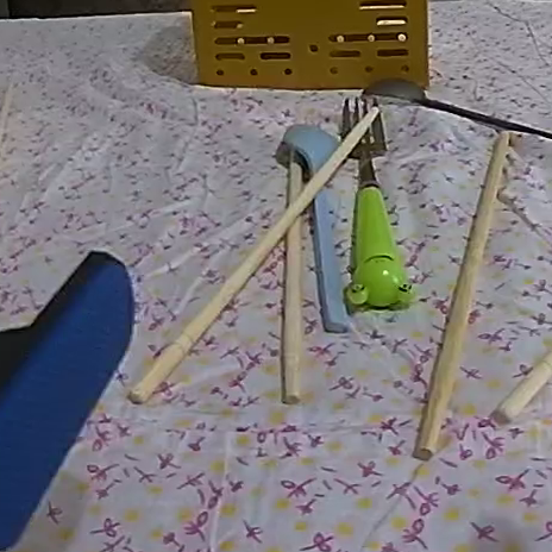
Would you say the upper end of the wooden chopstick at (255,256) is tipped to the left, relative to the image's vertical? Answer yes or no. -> no
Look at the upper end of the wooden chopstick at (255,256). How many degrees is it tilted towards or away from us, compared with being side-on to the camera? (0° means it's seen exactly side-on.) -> 46° away
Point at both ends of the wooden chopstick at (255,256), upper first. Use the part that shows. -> (378,109) and (134,402)
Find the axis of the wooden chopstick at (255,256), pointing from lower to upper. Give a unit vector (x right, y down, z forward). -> x=0.45, y=-0.59, z=0.67
